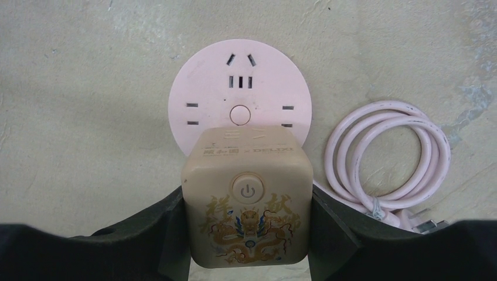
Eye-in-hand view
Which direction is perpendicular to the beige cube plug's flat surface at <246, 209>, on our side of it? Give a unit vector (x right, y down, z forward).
(0.01, 0.26, -0.97)
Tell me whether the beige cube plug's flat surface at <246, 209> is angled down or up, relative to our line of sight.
Down
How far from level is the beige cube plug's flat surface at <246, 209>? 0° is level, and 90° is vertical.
2 degrees
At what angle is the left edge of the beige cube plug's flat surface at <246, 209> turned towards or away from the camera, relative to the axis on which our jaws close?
2 degrees towards the camera
